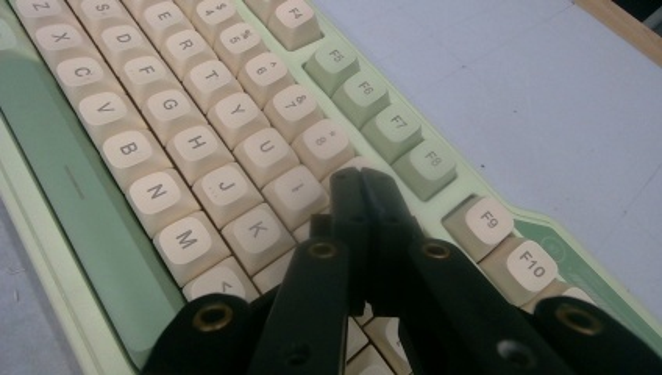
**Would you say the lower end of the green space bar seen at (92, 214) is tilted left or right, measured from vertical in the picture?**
Right.

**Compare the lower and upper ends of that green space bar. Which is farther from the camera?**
Upper.

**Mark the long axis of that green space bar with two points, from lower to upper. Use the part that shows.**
(164, 349) and (6, 55)

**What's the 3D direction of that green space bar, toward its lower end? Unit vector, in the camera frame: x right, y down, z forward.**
(0.60, 0.75, -0.26)

